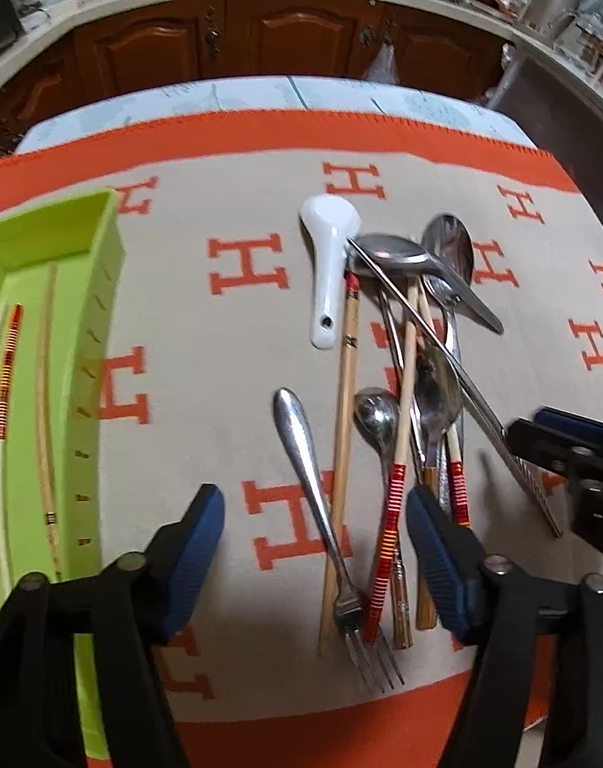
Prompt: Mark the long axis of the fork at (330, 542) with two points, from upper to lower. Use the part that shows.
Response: (283, 387) and (378, 694)

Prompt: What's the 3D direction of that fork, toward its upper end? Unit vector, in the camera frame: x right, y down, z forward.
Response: (-0.28, -0.91, 0.29)

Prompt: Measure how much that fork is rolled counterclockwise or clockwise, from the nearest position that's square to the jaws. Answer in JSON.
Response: {"direction": "counterclockwise", "degrees": 19}

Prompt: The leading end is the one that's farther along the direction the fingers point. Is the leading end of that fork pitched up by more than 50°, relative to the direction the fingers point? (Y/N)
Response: Y

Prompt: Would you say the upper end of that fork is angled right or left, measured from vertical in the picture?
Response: Left.

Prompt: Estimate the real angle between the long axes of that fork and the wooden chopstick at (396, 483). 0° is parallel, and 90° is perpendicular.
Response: 27°.

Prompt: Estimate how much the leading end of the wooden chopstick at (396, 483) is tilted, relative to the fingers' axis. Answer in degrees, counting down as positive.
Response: -58

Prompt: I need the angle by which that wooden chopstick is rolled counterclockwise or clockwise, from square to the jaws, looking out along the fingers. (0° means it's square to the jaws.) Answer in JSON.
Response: {"direction": "clockwise", "degrees": 12}

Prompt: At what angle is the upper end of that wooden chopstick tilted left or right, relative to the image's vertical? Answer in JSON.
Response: {"direction": "right", "degrees": 8}

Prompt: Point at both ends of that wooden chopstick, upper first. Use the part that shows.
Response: (412, 320) and (367, 642)

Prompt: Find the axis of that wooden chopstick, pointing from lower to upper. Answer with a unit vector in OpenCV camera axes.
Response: (0.18, -0.93, 0.33)

